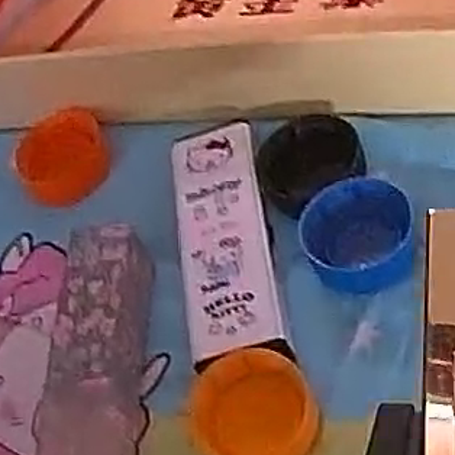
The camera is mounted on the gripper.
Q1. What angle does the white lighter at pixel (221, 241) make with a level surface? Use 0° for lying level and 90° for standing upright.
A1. 0°

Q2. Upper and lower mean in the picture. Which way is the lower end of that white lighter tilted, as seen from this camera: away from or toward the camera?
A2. toward the camera

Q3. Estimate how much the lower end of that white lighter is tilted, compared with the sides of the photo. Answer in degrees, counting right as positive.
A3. 9

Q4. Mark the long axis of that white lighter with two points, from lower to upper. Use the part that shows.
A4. (241, 355) and (205, 127)

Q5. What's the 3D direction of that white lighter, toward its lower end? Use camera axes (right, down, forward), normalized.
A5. (0.12, 0.76, -0.64)

